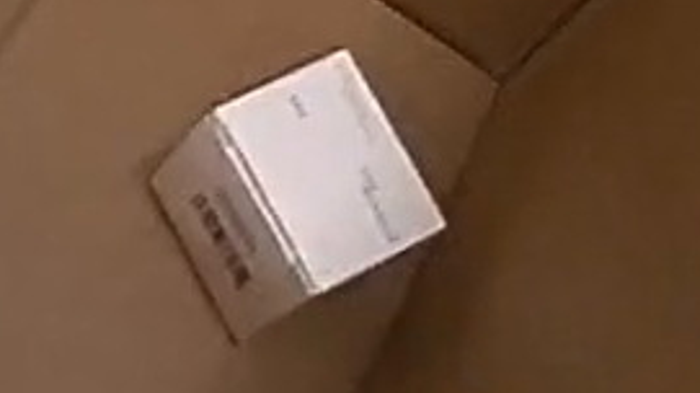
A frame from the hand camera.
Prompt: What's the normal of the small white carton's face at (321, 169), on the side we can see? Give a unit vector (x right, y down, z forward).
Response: x=0.41, y=-0.35, z=-0.84

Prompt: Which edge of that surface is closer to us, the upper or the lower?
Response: The lower edge

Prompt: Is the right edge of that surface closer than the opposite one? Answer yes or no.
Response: No

